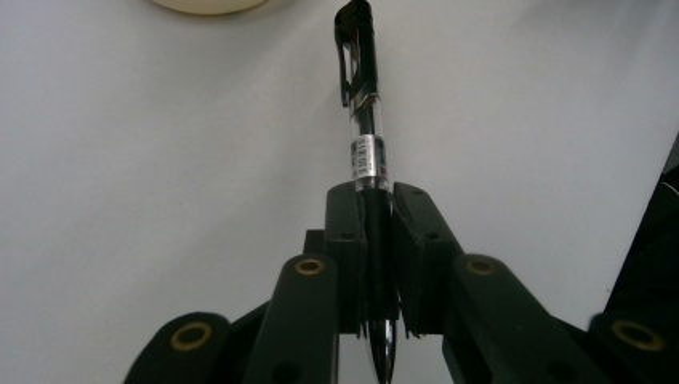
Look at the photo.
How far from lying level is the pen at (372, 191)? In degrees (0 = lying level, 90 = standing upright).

0 deg

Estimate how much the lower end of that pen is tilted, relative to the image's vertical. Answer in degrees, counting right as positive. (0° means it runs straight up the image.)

5

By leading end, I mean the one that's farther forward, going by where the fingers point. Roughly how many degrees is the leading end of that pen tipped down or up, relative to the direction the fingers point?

up by 54 deg

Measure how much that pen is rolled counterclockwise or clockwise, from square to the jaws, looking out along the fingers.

counterclockwise by 3 deg

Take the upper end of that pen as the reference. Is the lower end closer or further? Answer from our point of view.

closer

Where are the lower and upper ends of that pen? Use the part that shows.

(387, 383) and (356, 0)

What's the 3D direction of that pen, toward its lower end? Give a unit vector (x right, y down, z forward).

(0.05, 0.95, -0.32)

